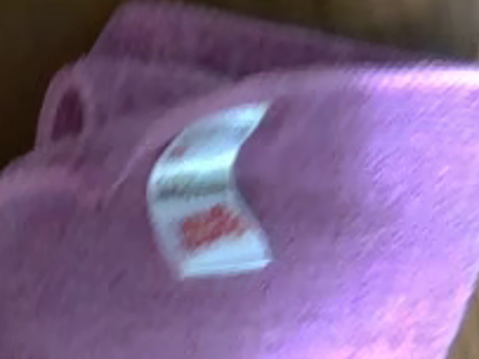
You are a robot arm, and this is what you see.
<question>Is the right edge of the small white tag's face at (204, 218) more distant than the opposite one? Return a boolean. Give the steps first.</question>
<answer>Normal (right, down, forward): [0.60, 0.24, -0.77]
Result: true</answer>
